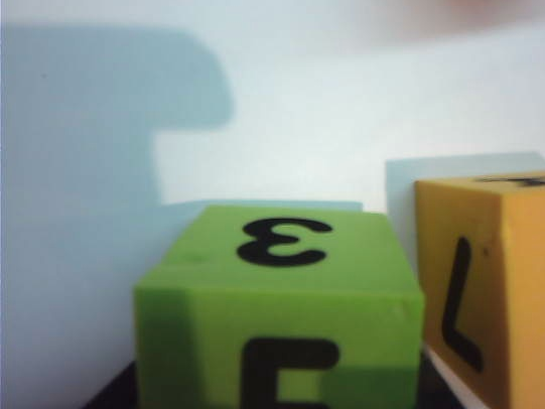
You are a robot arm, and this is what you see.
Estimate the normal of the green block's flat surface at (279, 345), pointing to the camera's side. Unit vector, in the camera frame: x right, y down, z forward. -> [-0.08, 0.25, -0.96]
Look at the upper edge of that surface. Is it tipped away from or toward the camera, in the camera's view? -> Toward
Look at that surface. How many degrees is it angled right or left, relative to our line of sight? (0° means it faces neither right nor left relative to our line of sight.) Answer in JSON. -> {"direction": "left", "degrees": 4}
